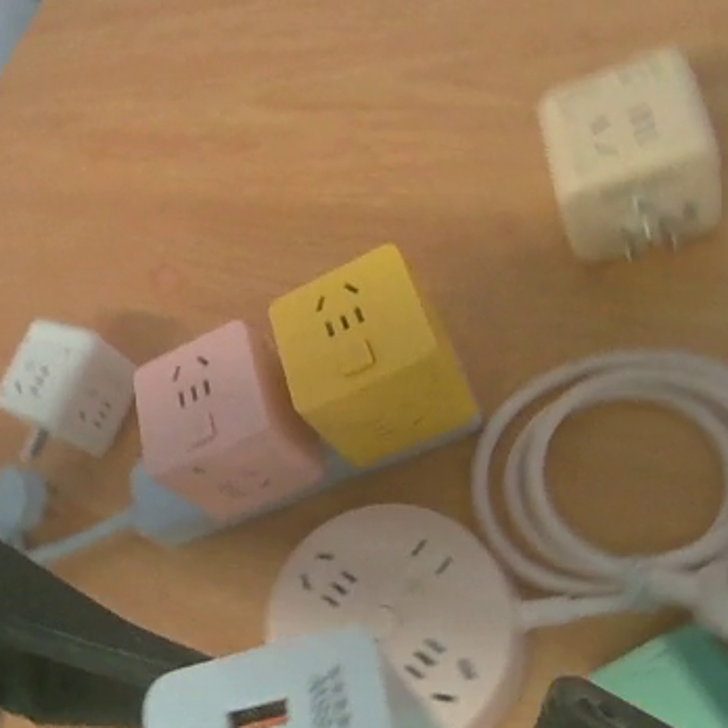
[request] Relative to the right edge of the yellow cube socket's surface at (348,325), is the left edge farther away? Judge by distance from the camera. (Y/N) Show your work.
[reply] Normal (right, down, forward): [-0.36, -0.47, -0.81]
Result: Y
